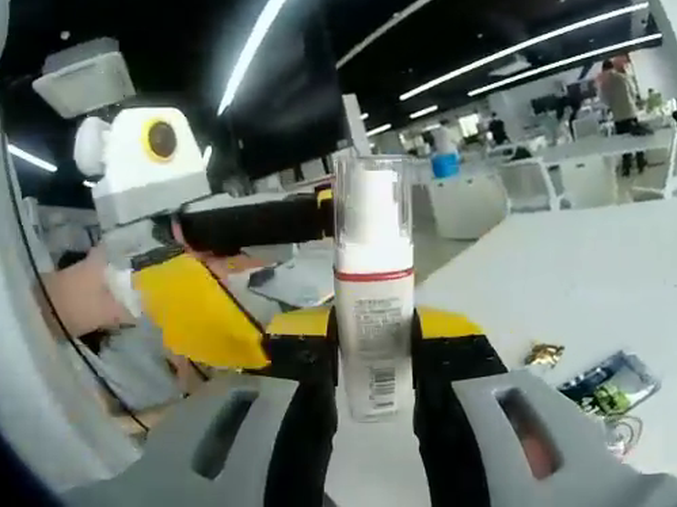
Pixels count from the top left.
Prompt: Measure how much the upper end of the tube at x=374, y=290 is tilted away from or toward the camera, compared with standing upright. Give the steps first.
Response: Ends: upper x=370, y=157; lower x=378, y=421
Axis, lower to upper (right, down, forward): (-0.04, -0.96, -0.27)
Up: (-0.29, -0.92, -0.26)
Result: 0°

